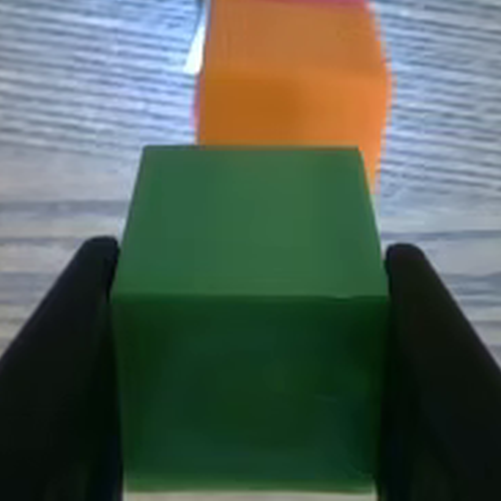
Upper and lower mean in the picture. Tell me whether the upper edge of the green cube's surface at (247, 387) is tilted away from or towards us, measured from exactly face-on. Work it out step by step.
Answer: Normal (right, down, forward): x=-0.01, y=0.46, z=-0.89
Result: Towards us.
